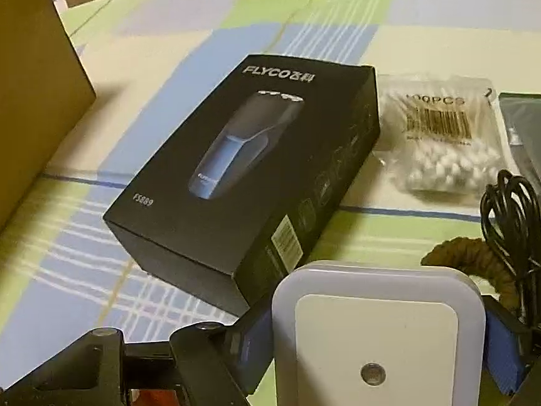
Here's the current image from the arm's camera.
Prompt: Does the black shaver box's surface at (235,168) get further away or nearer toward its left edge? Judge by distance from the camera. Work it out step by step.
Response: Normal (right, down, forward): x=-0.26, y=-0.62, z=-0.74
Result: further away

